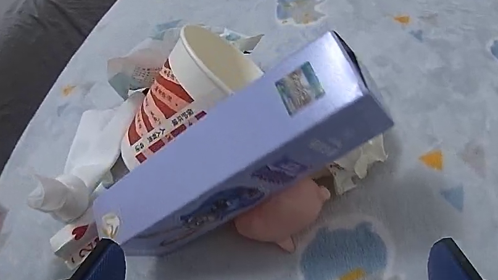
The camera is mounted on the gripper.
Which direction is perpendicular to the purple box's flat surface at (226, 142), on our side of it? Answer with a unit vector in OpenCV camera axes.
(-0.54, -0.20, -0.82)

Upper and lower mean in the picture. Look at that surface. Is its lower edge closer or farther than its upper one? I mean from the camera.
closer

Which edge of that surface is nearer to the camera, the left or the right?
the right edge

